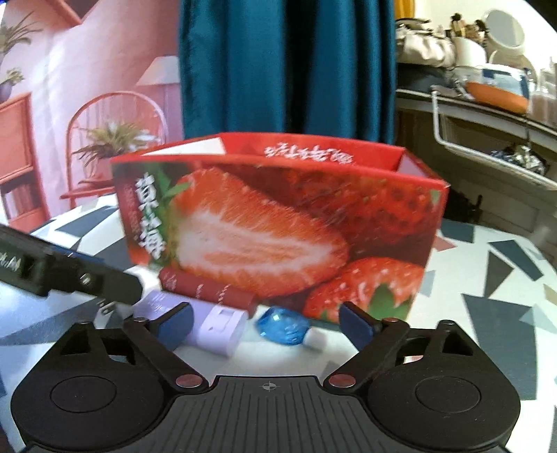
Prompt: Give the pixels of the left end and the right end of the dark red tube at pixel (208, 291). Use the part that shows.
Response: (158, 275) and (259, 304)

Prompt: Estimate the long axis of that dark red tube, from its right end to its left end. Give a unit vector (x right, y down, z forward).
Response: (-0.94, -0.13, 0.31)

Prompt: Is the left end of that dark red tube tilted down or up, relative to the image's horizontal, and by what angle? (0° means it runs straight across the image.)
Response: up by 16 degrees

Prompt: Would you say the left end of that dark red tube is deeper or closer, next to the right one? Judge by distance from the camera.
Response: deeper

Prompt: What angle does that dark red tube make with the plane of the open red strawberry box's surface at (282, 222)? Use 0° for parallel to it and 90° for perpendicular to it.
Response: 1 degree

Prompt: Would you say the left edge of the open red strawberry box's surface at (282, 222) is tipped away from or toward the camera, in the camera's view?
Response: away

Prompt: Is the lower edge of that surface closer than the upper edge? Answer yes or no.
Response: no

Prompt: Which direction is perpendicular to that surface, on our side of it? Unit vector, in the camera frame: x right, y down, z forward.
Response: (-0.34, 0.37, -0.86)

